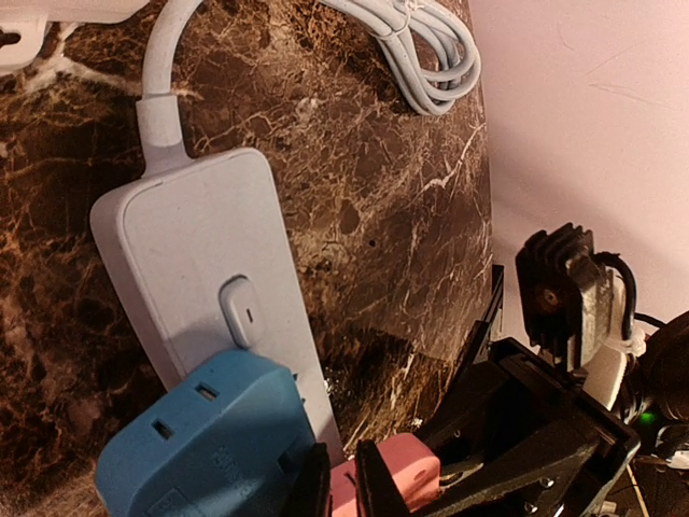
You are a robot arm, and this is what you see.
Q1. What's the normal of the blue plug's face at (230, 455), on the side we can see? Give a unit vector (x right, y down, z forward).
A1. (0.81, 0.10, -0.57)

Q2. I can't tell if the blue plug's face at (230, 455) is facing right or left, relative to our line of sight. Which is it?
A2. right

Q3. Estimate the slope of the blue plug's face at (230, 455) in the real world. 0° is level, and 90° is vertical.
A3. 1 deg

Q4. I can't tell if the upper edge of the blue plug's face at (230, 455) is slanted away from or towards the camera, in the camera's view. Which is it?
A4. towards

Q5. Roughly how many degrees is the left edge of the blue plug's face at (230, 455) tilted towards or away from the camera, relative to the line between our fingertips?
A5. 54 deg towards

